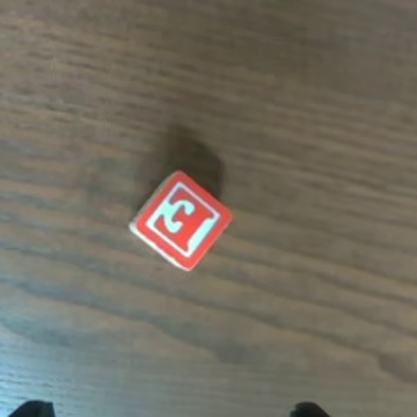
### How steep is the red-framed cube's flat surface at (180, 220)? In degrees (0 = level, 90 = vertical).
1°

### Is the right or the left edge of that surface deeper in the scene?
right

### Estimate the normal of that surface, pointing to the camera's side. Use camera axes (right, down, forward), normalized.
x=0.20, y=-0.02, z=-0.98

